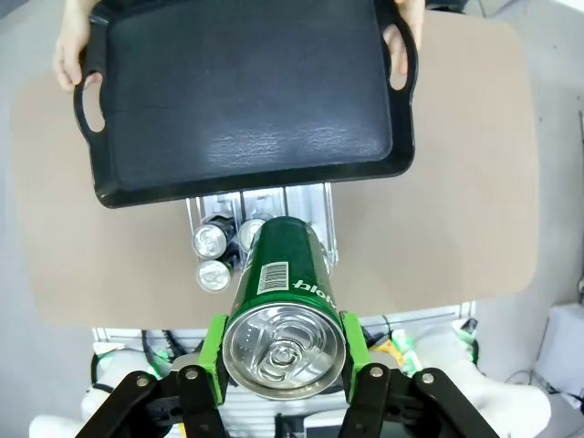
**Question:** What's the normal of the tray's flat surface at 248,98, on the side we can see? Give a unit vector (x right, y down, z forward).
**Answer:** [-0.01, 0.19, -0.98]

